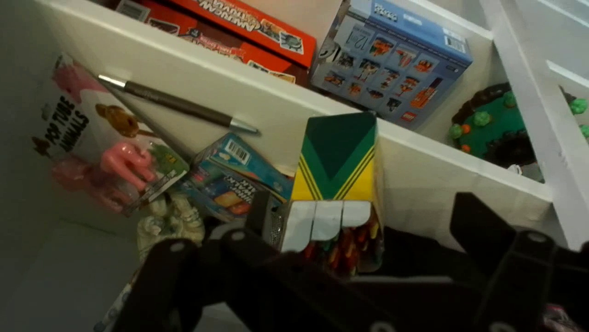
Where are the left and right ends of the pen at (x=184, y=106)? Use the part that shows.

(x=98, y=76) and (x=258, y=131)

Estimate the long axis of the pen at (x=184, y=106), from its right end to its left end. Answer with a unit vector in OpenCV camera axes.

[-0.94, -0.31, -0.16]

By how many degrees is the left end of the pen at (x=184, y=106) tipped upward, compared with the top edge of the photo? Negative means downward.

19

